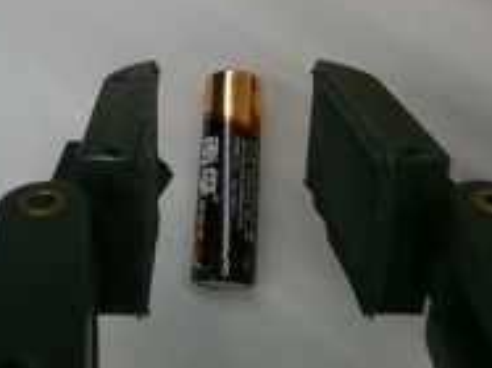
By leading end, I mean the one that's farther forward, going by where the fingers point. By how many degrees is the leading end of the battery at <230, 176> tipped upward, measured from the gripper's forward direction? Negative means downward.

46

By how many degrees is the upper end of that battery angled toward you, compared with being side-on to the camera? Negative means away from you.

-17

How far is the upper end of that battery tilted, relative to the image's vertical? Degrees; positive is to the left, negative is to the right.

-5

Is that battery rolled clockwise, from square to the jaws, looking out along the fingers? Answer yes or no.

yes

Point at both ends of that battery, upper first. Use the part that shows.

<239, 70> and <220, 287>

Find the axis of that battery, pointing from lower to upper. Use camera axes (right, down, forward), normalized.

(0.08, -0.96, 0.27)

